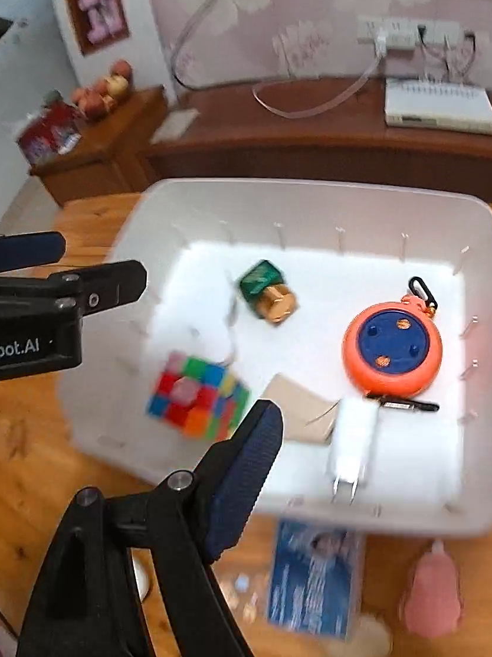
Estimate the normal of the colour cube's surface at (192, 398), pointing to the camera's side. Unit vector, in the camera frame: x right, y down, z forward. (-0.28, -0.46, -0.84)
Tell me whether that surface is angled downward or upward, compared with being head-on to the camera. up
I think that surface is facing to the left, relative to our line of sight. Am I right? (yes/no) yes
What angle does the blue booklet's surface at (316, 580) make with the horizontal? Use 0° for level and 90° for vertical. 12°
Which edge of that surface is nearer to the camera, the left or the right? right
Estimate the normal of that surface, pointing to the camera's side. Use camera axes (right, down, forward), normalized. (-0.38, -0.58, -0.72)
